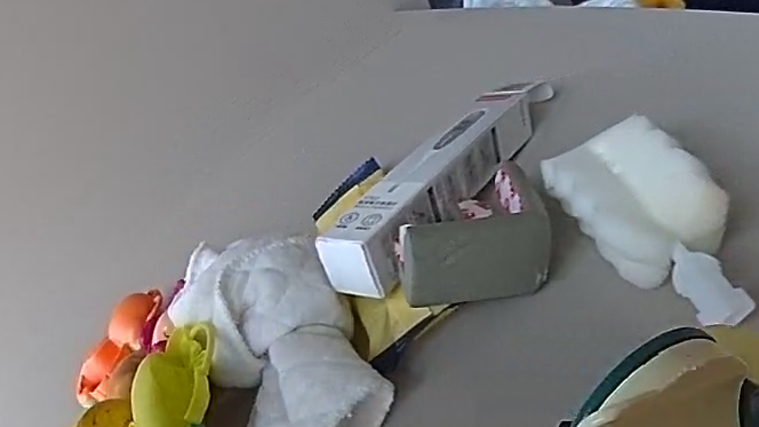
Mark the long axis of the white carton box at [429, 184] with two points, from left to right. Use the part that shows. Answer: [327, 279] and [537, 93]
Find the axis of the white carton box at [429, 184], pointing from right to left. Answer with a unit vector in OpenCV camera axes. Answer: (-0.60, 0.51, -0.62)
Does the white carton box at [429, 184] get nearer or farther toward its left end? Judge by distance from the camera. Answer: Nearer.
